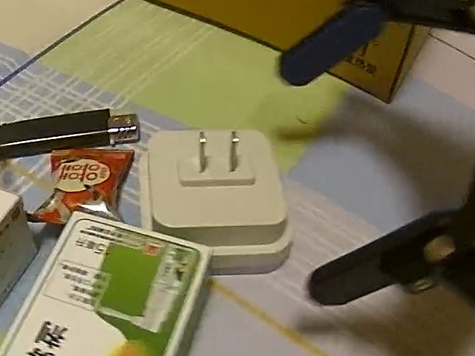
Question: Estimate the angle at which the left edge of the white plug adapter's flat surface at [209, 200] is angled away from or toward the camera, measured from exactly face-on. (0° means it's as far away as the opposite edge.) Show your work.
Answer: Normal (right, down, forward): (0.14, -0.65, -0.75)
Result: 7° toward.

